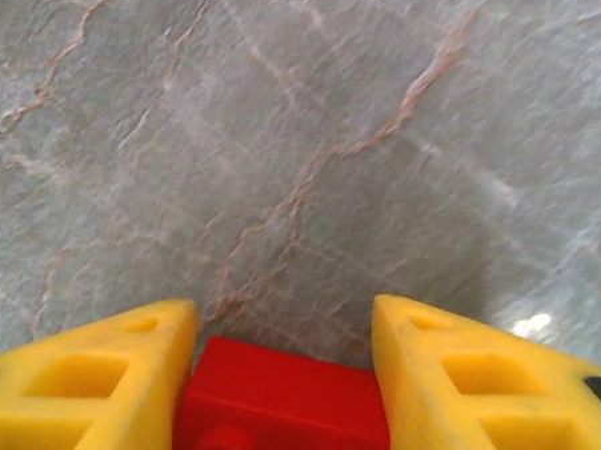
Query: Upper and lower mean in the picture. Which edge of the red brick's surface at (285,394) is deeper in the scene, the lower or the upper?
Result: upper
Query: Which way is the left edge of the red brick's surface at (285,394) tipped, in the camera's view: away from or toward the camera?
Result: toward
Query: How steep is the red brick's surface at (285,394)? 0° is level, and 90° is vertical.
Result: 87 degrees
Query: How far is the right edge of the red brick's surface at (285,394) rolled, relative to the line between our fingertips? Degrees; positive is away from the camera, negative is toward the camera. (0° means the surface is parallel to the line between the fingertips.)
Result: 10
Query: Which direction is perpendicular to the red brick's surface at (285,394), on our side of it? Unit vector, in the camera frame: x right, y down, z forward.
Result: (0.18, -0.94, -0.29)
